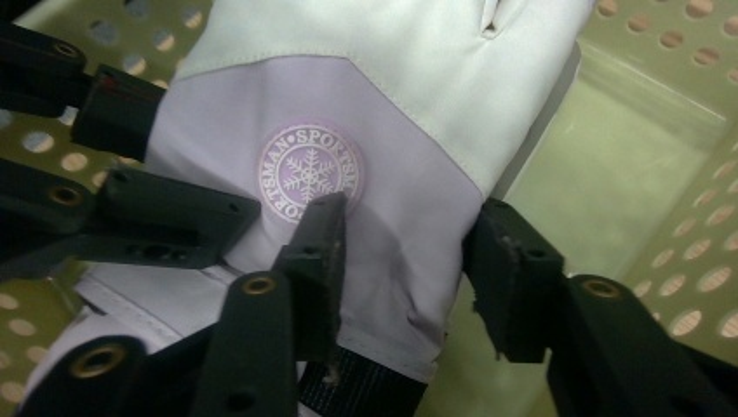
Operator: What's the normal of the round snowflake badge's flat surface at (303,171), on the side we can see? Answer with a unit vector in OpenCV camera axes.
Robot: [0.01, 0.09, -1.00]
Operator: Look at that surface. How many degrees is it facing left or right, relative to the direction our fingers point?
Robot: 0°
